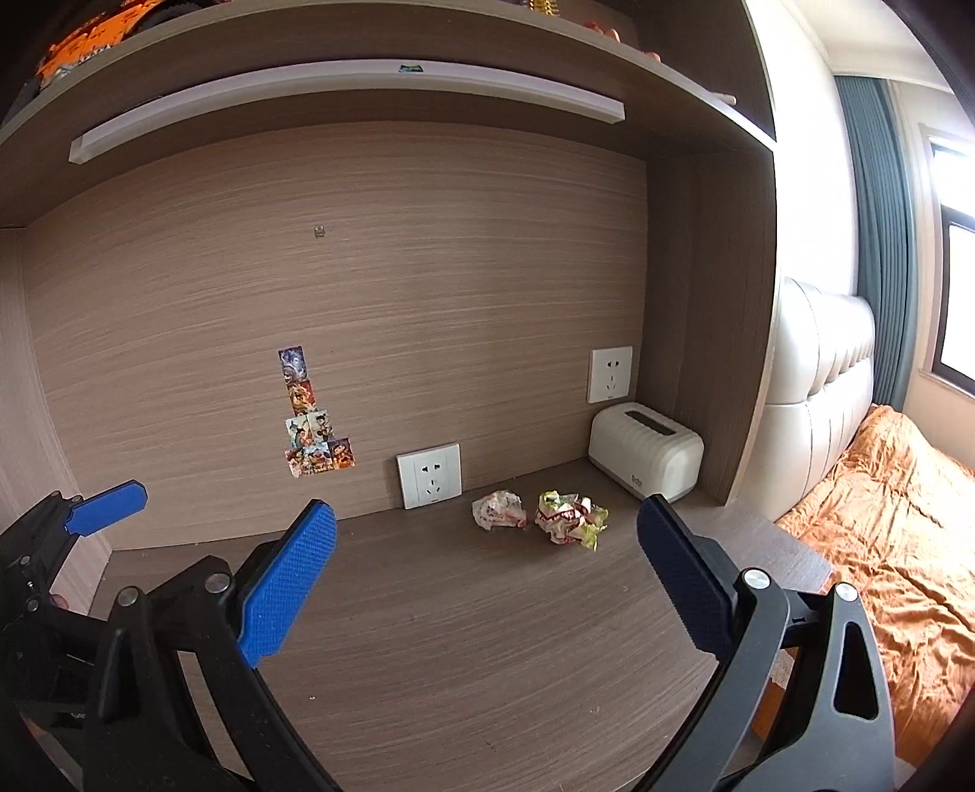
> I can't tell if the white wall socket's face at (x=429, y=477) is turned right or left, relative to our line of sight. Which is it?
right
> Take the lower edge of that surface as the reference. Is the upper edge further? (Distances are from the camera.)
no
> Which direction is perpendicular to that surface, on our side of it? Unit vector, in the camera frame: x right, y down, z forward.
[0.43, 0.33, -0.84]
